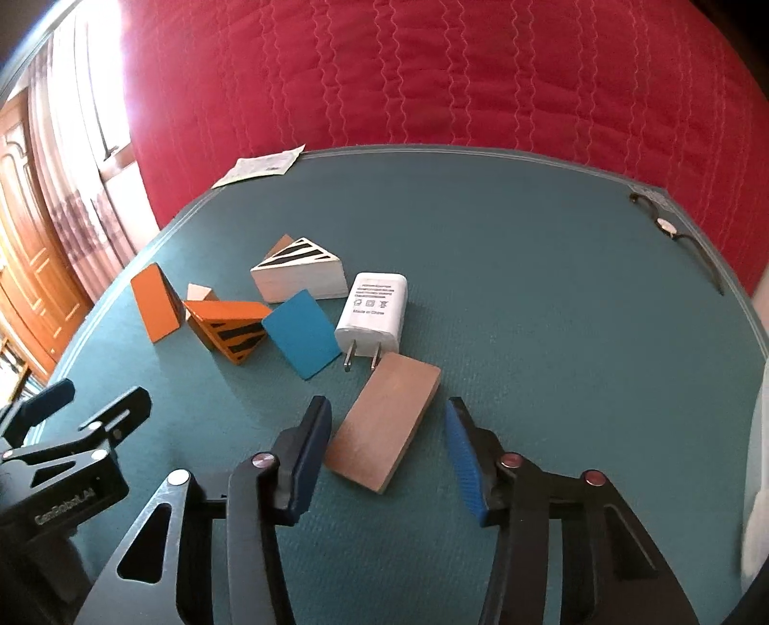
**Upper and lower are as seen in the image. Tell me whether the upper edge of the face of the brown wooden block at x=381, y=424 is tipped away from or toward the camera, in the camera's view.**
Away

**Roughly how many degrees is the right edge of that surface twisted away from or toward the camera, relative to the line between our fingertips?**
6° toward

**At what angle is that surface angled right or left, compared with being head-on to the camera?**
7° left

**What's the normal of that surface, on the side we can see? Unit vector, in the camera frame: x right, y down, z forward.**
x=-0.11, y=-0.65, z=-0.75

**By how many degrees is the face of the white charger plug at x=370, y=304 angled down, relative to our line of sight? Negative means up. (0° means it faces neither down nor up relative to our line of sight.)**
-45

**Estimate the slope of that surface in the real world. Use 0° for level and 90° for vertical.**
1°

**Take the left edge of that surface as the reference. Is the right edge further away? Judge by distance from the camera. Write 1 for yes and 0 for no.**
0

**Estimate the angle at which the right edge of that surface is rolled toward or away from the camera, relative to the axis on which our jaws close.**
5° toward

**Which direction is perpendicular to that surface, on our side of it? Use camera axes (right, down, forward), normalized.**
x=-0.10, y=-0.69, z=-0.72

